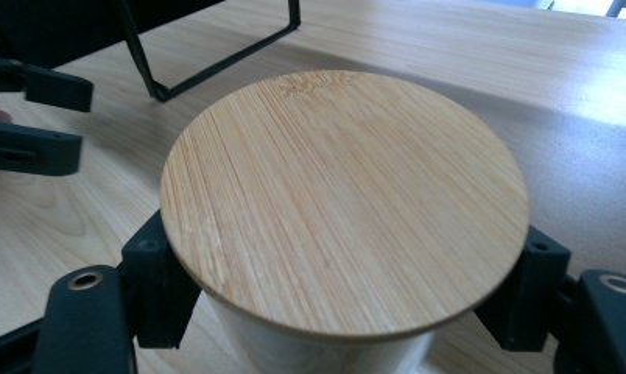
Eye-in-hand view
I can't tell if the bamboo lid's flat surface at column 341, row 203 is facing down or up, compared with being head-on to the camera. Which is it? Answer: up
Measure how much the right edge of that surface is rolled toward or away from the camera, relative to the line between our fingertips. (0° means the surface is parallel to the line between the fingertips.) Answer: 1° toward
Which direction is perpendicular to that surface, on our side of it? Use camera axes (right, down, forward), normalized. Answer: [0.02, -0.70, -0.72]
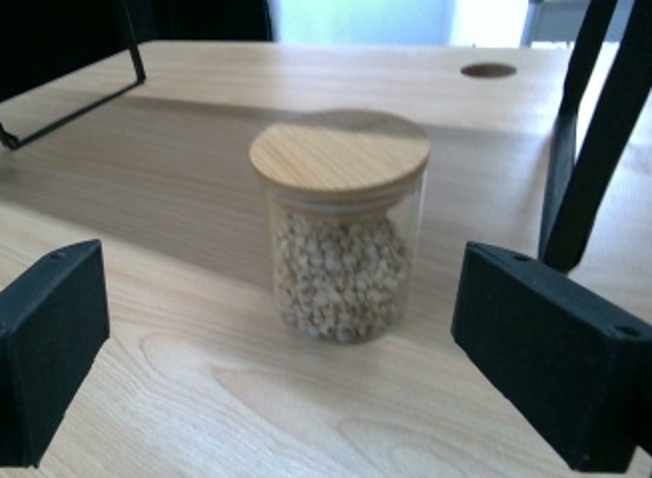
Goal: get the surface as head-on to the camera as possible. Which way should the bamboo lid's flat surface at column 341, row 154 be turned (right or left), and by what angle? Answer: turn it 2° right
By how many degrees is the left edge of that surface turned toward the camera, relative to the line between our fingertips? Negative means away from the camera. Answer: -8
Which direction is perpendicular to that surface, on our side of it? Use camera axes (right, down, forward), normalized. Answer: [-0.02, -0.79, -0.62]
